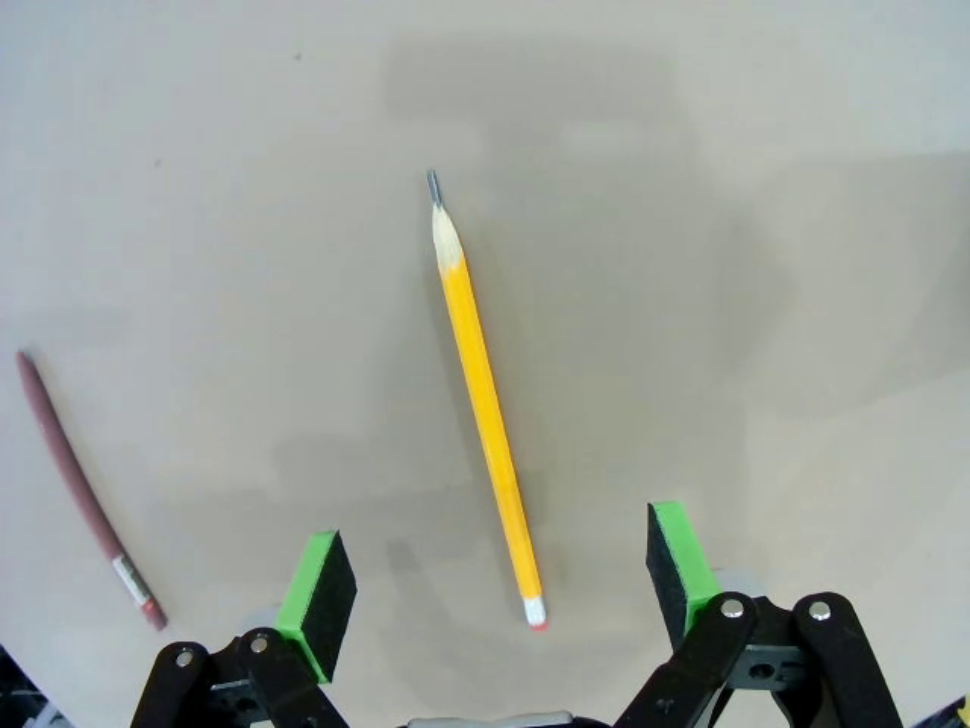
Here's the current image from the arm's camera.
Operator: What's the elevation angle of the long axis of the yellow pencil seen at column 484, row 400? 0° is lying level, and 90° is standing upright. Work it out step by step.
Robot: Ends: lower column 540, row 629; upper column 429, row 171
Axis, upper to lower (right, down, forward): (0.22, 0.93, 0.30)
Up: (-0.06, 0.33, -0.94)
Result: 0 degrees
